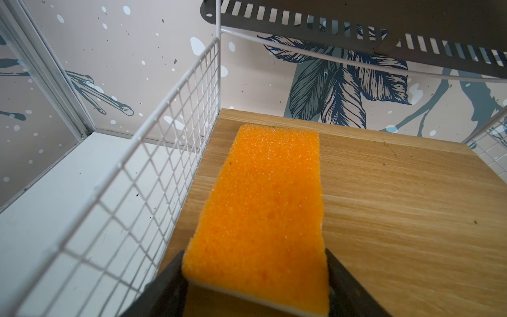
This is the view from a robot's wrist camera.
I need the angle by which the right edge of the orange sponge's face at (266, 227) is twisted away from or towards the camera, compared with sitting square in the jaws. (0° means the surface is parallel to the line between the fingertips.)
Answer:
Away by 2 degrees.
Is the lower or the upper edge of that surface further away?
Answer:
Upper.
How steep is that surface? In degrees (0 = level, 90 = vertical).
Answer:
6 degrees.
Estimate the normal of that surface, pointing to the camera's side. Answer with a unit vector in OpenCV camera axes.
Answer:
[0.04, -0.75, -0.67]
